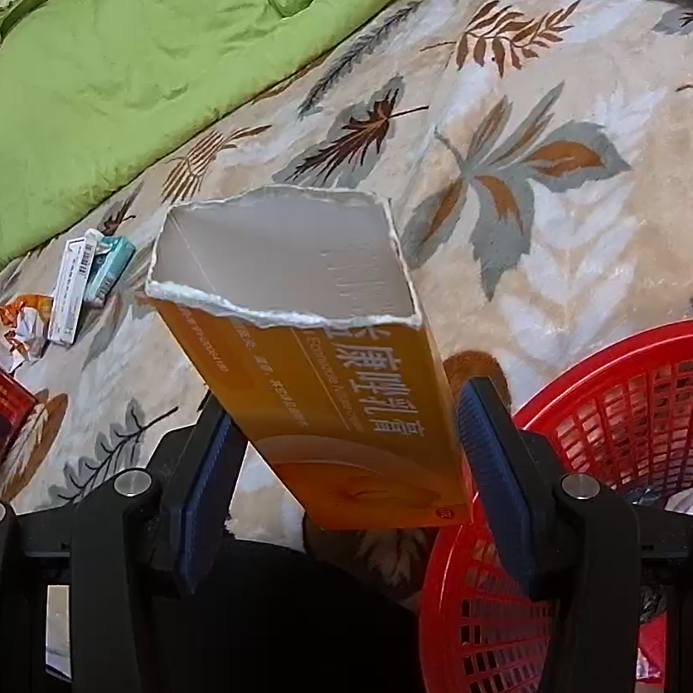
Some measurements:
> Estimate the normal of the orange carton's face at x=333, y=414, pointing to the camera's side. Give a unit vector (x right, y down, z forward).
x=-0.09, y=0.75, z=-0.66
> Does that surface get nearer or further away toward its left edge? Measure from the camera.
further away
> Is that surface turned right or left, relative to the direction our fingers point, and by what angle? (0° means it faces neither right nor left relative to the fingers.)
left by 5 deg
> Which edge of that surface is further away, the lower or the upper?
lower
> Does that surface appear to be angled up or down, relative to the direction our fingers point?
down
